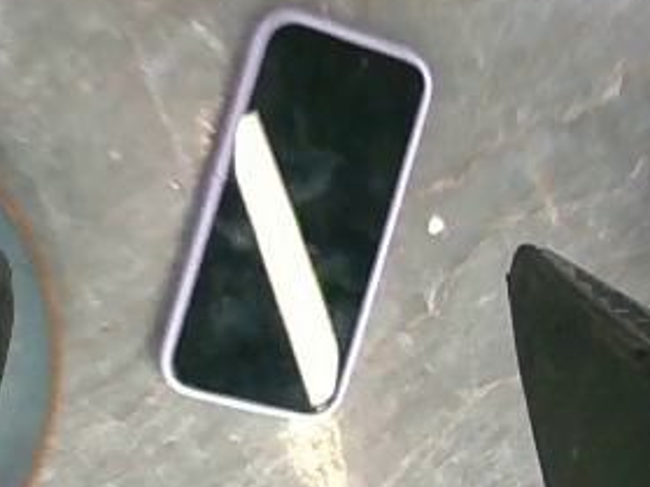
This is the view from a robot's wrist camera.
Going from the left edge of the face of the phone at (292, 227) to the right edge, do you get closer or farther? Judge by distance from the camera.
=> farther
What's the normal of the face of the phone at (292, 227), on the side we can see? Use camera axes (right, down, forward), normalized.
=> [0.32, 0.16, -0.93]
